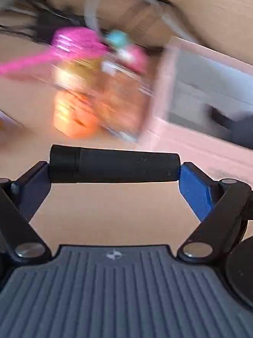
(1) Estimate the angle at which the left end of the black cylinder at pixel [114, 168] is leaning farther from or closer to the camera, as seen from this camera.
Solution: closer to the camera by 5 degrees
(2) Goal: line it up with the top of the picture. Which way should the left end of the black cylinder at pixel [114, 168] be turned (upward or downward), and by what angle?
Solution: turn it downward by 3 degrees
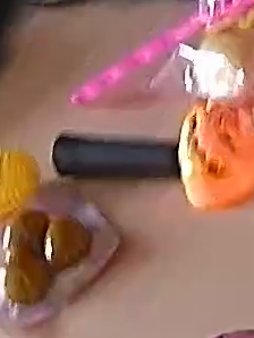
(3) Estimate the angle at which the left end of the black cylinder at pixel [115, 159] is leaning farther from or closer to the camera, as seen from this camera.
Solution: farther from the camera by 29 degrees
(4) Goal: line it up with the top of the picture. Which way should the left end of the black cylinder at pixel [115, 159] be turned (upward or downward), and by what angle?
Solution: turn it downward by 2 degrees
